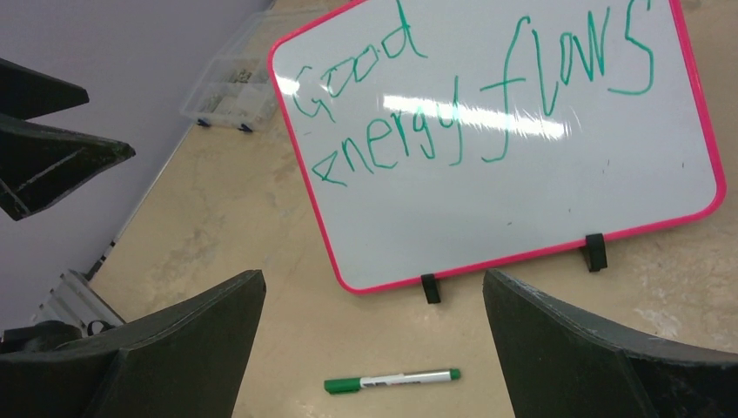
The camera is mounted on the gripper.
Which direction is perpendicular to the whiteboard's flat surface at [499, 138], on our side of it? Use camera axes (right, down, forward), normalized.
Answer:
[-0.32, 0.14, -0.93]
